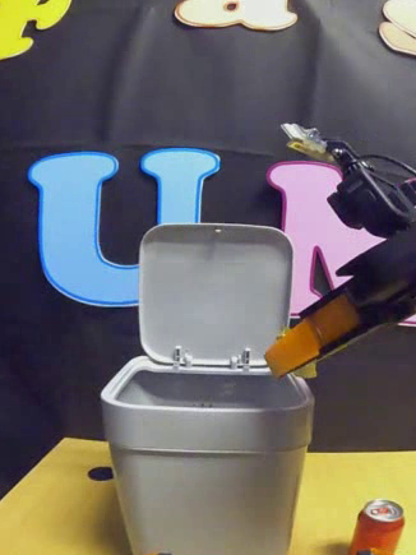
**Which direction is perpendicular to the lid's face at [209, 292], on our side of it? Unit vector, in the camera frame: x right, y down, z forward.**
[0.03, 0.07, -1.00]

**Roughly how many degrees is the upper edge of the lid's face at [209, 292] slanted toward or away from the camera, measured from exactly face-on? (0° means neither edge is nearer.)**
7° toward the camera

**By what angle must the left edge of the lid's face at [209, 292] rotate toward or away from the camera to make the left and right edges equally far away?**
Turn it 2° away from the camera

